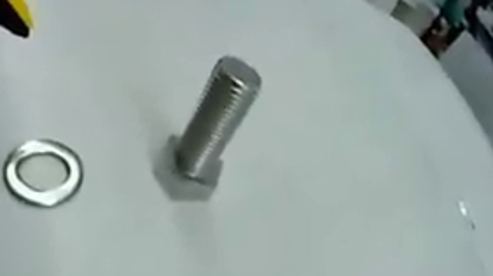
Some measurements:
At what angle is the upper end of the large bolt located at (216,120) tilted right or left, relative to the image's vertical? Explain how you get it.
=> Ends: upper (243,62); lower (185,178)
Result: 27 degrees right
